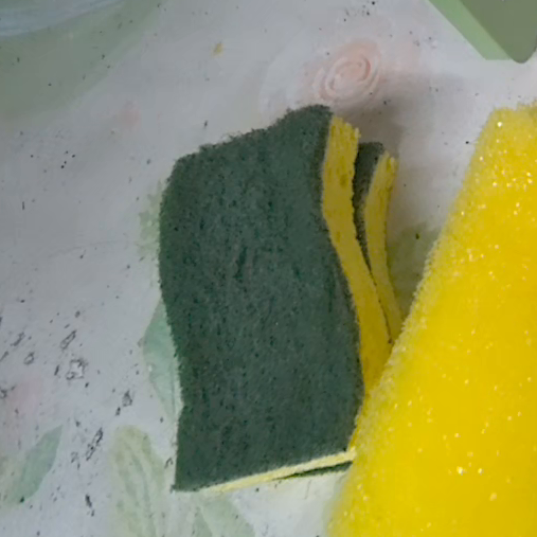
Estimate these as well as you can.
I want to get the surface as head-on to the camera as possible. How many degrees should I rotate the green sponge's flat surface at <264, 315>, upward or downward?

Turn it 14° down.

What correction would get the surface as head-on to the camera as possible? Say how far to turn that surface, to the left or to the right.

Turn it 42° right.

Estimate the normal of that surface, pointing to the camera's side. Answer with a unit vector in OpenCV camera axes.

x=-0.65, y=-0.23, z=-0.72

